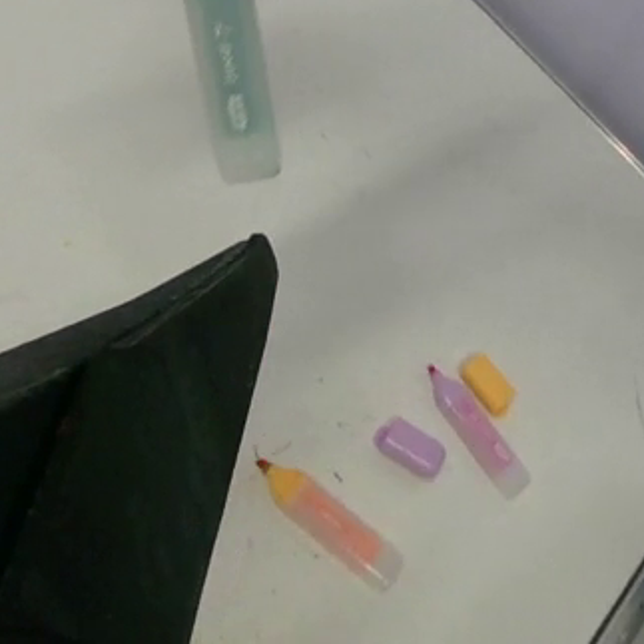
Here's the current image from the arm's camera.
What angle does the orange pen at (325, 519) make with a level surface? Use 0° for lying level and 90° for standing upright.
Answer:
3°.
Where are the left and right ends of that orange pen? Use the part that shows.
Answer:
(256, 461) and (396, 578)
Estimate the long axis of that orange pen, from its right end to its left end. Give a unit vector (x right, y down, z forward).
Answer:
(-0.76, -0.65, 0.04)
